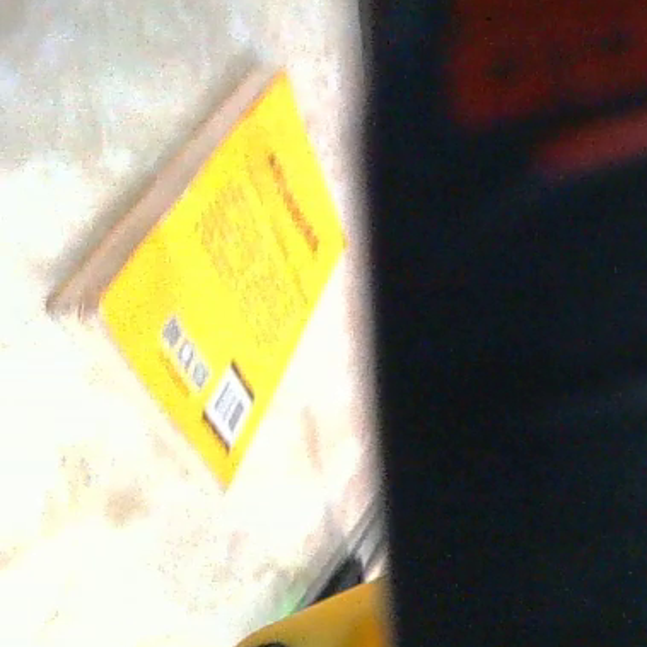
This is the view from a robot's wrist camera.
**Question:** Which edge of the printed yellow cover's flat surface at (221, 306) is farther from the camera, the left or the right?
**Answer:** Right.

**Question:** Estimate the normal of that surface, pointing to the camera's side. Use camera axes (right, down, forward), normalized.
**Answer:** x=0.90, y=0.04, z=-0.44

